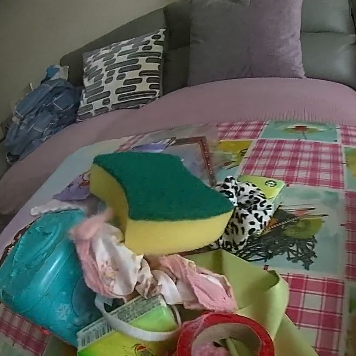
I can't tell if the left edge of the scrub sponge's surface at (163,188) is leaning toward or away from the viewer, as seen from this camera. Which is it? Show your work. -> Normal (right, down, forward): [0.26, -0.88, -0.41]
Result: Toward.
